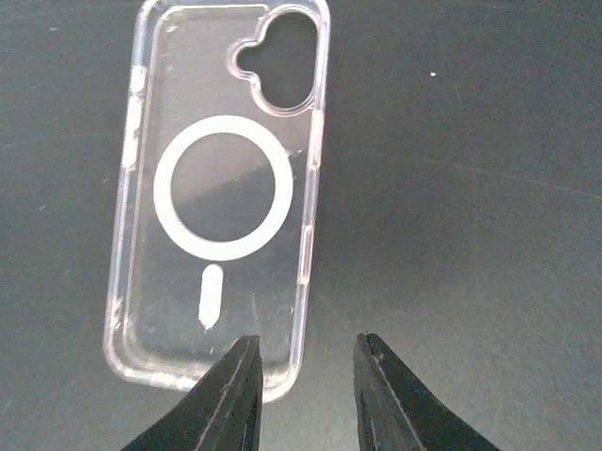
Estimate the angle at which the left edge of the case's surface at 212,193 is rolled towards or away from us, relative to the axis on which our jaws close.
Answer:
7° away.
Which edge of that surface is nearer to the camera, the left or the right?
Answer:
Right.
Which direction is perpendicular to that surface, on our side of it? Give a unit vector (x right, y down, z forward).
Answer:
(-0.13, -0.06, -0.99)
